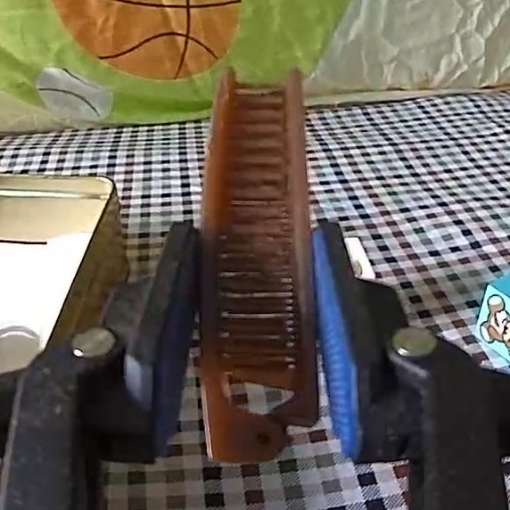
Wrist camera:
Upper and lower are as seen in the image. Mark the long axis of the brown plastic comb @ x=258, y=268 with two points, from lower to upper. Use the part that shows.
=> x=258, y=462 and x=257, y=71
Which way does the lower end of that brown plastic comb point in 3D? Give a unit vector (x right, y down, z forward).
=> (0.00, 0.95, -0.31)
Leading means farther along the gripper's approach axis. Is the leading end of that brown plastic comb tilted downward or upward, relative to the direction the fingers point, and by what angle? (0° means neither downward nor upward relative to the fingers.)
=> up by 41°
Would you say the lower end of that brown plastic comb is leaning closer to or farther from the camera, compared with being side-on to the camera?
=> closer
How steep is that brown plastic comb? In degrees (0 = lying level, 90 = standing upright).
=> 36°
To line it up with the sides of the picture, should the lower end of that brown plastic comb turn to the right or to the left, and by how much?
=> 0°
